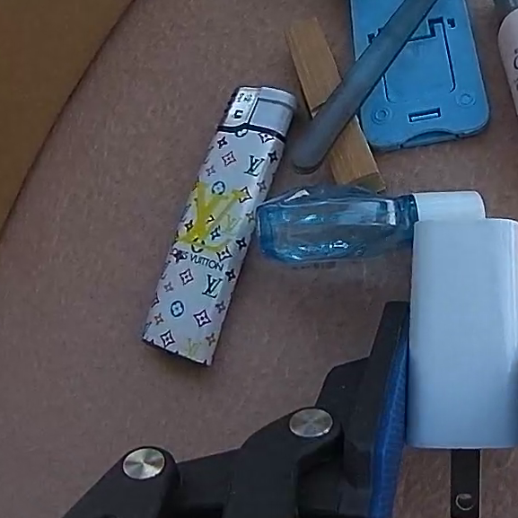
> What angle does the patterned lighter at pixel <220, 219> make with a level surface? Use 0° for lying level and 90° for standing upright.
0°
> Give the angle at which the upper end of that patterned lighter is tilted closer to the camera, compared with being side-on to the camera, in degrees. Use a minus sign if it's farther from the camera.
-10
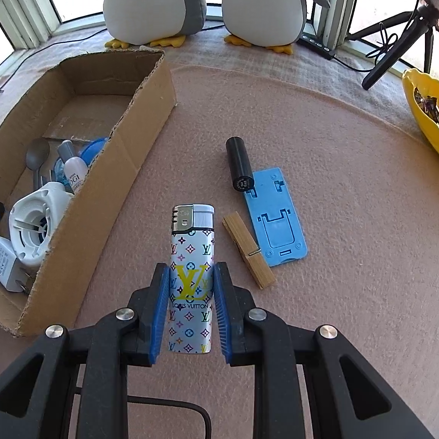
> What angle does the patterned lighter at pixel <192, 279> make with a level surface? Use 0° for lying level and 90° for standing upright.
11°
